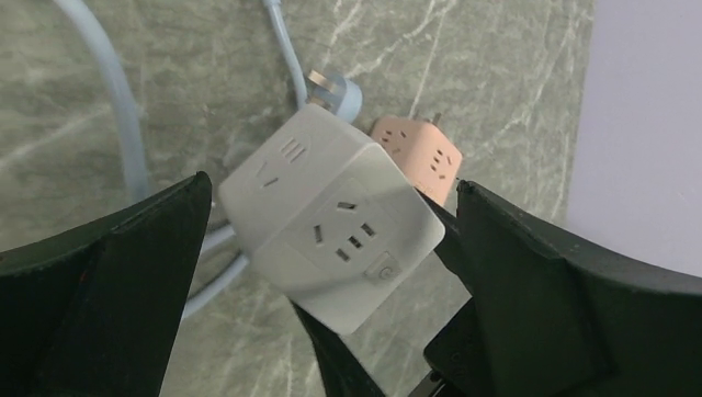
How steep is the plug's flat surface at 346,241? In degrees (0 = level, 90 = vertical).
18 deg
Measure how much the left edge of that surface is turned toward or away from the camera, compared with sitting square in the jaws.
26 deg toward the camera
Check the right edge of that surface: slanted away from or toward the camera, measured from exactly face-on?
away from the camera
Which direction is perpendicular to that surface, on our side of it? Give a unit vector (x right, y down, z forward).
x=0.43, y=0.38, z=-0.82
